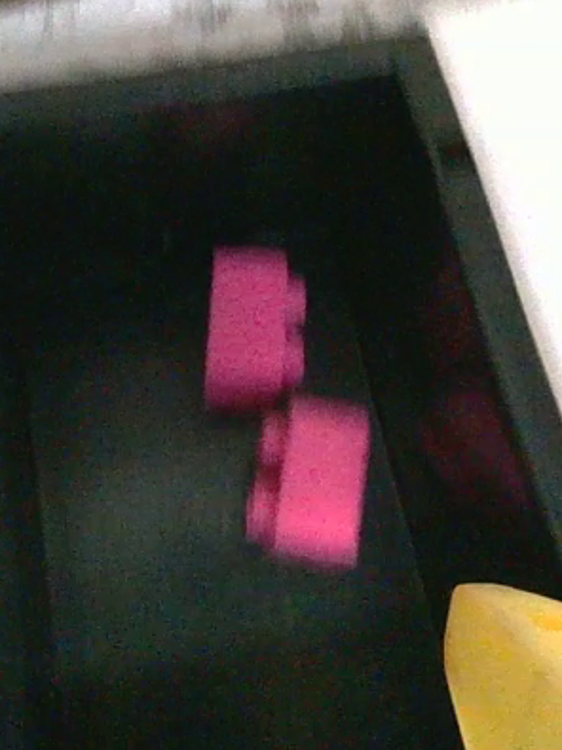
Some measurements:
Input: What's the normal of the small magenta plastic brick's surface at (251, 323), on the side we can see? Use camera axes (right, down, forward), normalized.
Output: x=0.12, y=-0.29, z=-0.95
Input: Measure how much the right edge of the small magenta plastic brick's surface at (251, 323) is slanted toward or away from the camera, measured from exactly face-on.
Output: 5 deg away from the camera
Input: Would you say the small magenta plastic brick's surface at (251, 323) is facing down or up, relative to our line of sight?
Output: Up
